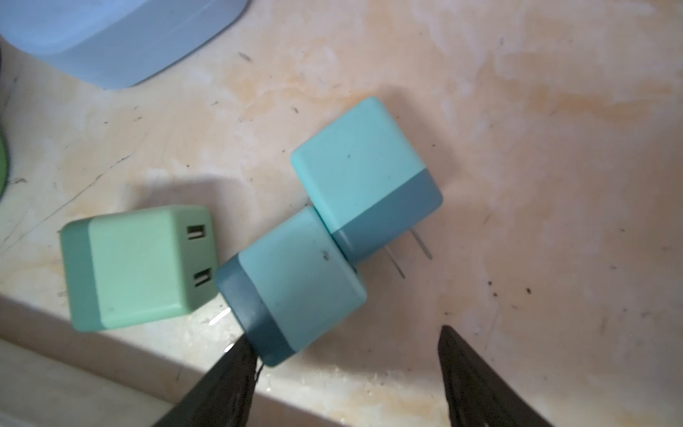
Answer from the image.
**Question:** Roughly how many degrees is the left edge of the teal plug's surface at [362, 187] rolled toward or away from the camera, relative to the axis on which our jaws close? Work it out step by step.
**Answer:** Normal (right, down, forward): (-0.05, -0.06, -1.00)
Line between the fingertips: (1.00, 0.00, -0.01)
Result: 3 degrees away

